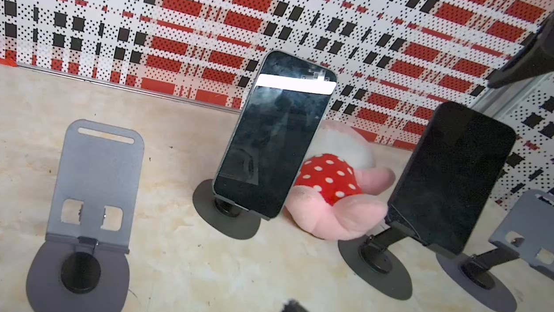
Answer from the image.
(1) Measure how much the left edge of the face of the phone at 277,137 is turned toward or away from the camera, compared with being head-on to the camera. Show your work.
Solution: Normal (right, down, forward): x=0.27, y=0.08, z=-0.96
Result: toward by 16°
